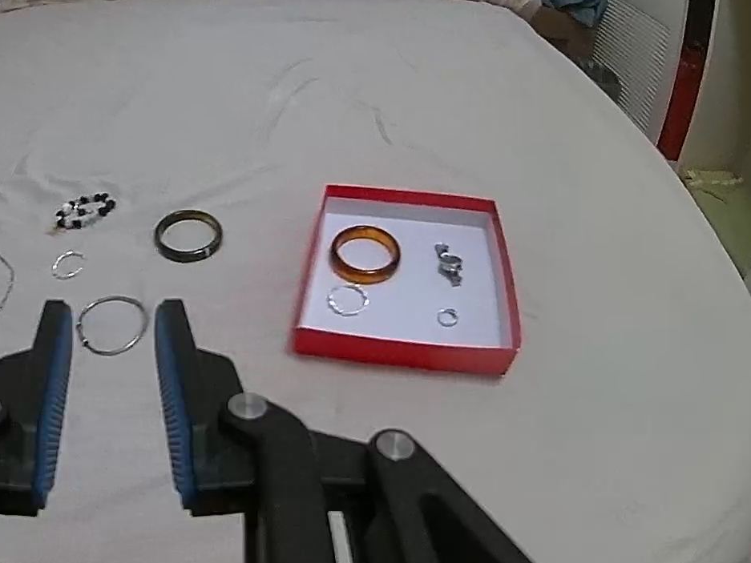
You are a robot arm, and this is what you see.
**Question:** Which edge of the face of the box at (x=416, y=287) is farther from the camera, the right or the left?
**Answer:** the right edge

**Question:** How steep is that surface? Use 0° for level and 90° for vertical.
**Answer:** 2 deg

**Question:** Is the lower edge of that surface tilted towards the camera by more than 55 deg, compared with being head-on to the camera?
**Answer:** no

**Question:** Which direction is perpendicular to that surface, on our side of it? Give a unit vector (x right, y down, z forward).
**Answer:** (0.14, -0.66, -0.73)

